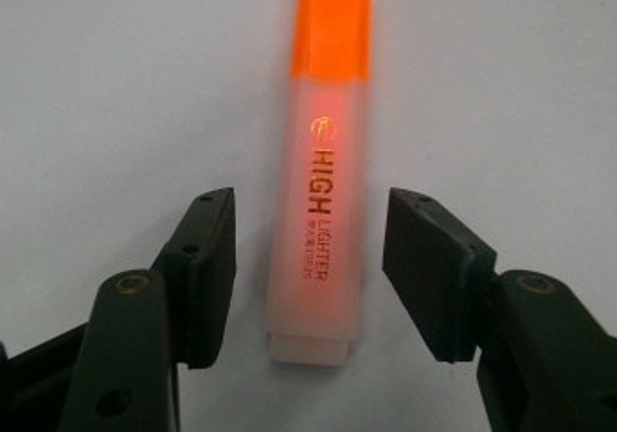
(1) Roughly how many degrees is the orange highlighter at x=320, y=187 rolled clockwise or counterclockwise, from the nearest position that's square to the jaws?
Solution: clockwise by 4°
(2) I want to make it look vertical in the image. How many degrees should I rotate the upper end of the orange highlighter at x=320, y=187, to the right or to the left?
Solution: turn it to the left by 3°
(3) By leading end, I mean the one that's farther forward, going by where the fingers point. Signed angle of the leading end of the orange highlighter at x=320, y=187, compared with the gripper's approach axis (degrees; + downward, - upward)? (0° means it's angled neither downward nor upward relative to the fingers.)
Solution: -66
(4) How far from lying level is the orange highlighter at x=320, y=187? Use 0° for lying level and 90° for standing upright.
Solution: 4°
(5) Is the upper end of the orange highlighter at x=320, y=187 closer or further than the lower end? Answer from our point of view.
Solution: further
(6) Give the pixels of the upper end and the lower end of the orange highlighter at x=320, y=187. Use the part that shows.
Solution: x=330, y=0 and x=309, y=363
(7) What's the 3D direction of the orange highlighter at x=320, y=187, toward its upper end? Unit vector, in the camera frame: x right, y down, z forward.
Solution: [0.06, -0.99, 0.11]
